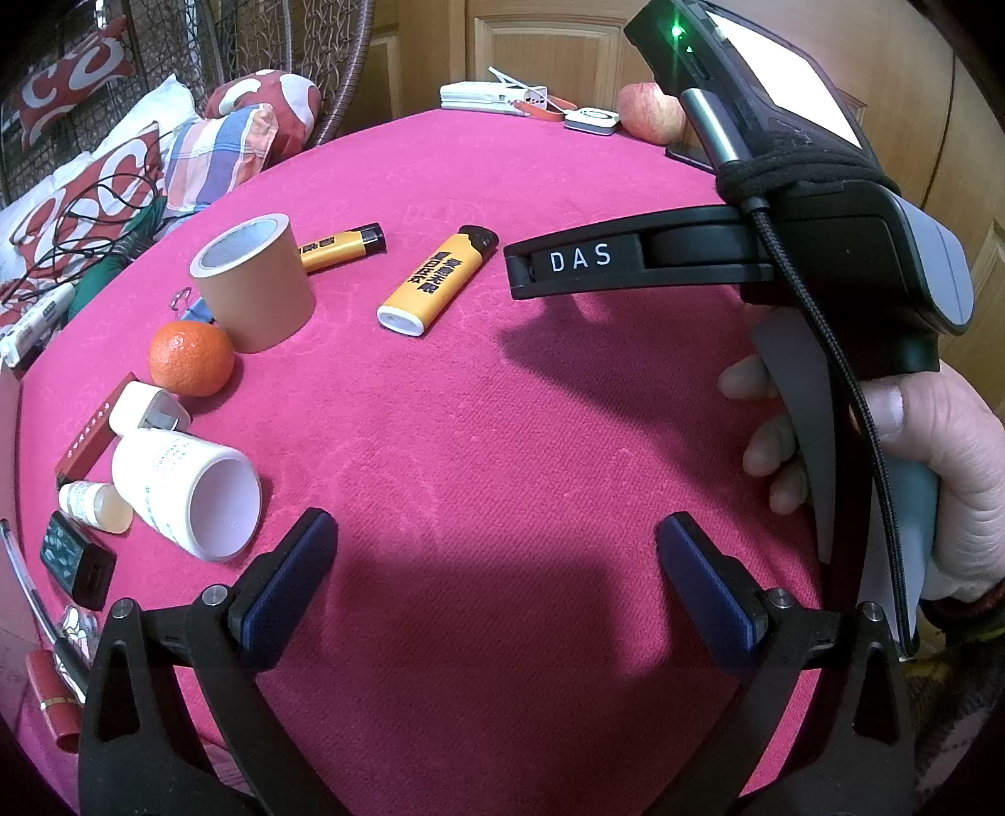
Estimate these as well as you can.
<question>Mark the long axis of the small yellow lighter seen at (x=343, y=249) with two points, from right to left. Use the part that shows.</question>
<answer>(x=384, y=236) and (x=302, y=263)</answer>
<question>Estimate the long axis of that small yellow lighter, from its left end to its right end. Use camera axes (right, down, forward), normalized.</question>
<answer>[0.92, -0.32, 0.23]</answer>
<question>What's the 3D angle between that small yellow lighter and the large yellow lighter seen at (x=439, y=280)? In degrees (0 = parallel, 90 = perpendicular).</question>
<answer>43 degrees.</answer>
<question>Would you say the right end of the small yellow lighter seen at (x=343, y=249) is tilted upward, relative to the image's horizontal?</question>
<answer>Yes.</answer>
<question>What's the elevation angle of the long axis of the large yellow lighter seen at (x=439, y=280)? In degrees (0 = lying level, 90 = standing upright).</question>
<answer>0 degrees.</answer>
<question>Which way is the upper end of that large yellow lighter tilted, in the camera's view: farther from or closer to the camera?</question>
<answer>Farther from the camera.</answer>
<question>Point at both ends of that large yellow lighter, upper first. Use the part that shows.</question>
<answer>(x=489, y=227) and (x=391, y=334)</answer>
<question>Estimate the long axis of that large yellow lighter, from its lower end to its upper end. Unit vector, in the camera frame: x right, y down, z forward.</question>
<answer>[0.40, -0.75, 0.52]</answer>
